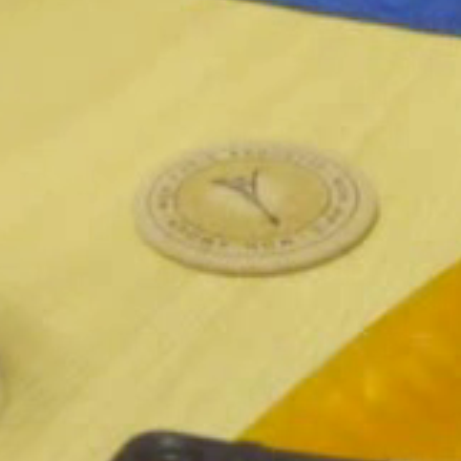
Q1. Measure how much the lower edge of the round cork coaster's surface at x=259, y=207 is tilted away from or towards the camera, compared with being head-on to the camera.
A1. 54 degrees towards.

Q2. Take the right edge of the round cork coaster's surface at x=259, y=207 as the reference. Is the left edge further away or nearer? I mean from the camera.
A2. Further away.

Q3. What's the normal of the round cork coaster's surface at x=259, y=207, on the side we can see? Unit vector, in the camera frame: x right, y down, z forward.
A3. [-0.13, -0.79, -0.60]

